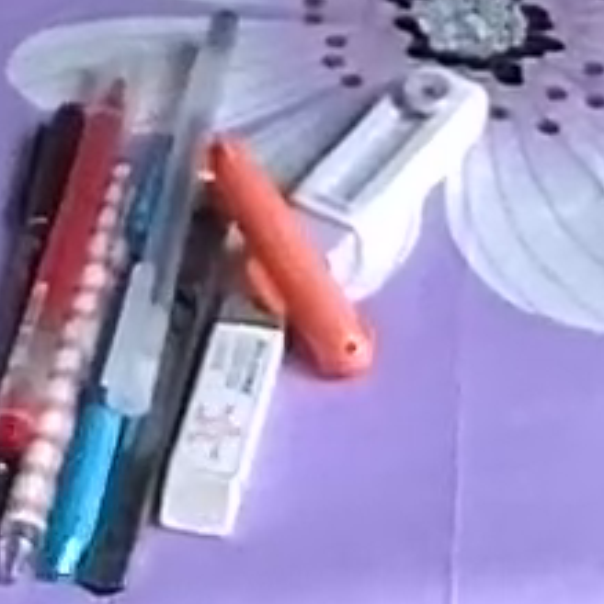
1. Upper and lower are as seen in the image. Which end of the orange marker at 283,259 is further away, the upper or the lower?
The upper end
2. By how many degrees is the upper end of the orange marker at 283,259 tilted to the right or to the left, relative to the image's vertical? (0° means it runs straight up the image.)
To the left by 31°
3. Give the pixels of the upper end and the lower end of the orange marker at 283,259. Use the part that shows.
213,139 and 355,378
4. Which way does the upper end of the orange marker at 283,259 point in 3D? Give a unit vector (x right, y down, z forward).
x=-0.48, y=-0.82, z=0.32
